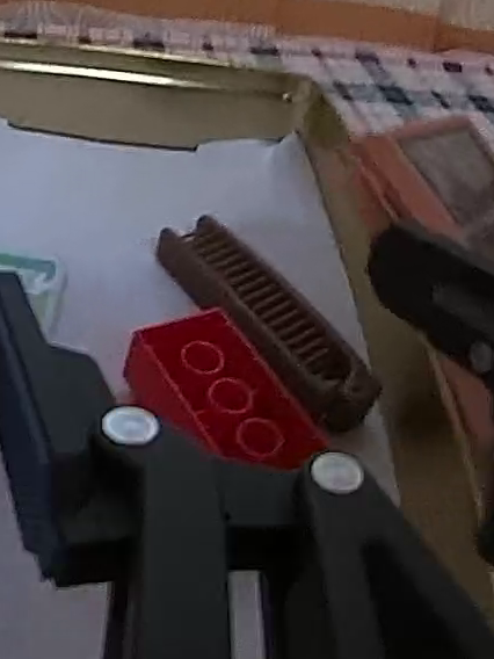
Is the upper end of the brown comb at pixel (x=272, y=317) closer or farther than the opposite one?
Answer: farther
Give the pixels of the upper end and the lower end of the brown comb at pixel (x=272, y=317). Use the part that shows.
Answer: (x=173, y=220) and (x=366, y=415)
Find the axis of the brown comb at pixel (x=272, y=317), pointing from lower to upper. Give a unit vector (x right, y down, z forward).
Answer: x=-0.63, y=-0.64, z=0.44
